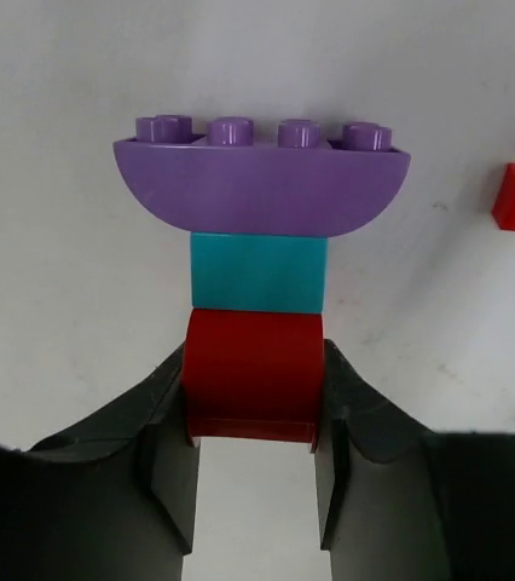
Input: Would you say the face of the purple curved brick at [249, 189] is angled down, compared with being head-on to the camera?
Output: yes
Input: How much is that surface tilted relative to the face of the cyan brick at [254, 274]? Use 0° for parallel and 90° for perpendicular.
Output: 3°
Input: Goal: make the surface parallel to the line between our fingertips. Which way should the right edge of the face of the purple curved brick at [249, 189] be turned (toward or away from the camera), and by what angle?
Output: turn it away from the camera by 2°
